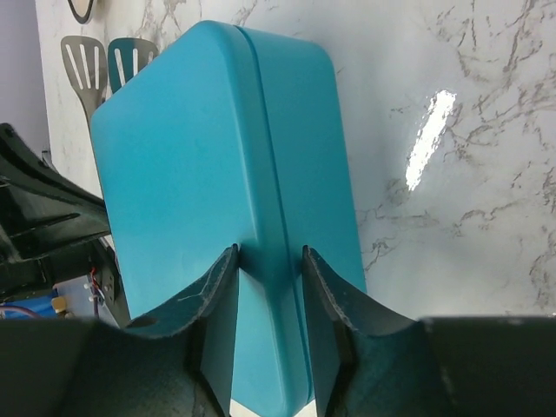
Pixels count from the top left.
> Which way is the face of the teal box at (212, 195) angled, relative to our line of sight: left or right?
Left.
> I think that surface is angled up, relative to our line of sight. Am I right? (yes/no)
No.
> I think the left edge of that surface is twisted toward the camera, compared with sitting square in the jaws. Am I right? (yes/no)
No.
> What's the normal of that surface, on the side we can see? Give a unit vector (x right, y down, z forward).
(-0.70, 0.19, -0.69)
